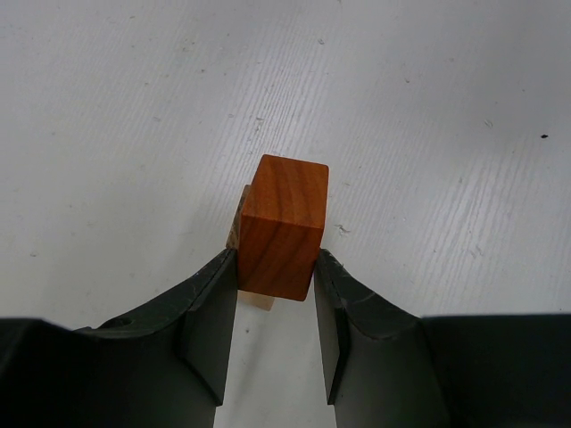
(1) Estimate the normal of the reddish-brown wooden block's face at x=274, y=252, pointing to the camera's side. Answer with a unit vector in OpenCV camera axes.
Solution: x=-0.13, y=0.59, z=-0.80
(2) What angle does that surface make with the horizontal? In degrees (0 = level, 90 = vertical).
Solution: 43 deg
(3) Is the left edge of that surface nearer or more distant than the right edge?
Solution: more distant
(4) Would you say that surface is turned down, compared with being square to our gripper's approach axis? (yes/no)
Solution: no
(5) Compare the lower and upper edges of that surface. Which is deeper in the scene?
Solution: the lower edge
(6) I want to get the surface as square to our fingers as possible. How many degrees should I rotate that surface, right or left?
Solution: turn it right by 8 deg
